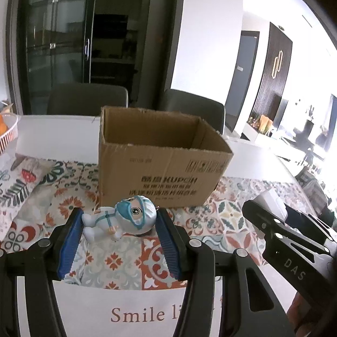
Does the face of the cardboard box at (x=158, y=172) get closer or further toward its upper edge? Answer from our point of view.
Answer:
Closer.
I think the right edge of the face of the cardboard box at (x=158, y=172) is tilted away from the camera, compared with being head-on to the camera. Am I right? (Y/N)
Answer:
Y
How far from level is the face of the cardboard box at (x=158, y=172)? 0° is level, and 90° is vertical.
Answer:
89 deg.
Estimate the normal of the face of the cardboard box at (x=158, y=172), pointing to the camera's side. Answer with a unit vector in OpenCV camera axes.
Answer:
x=0.25, y=0.67, z=-0.70
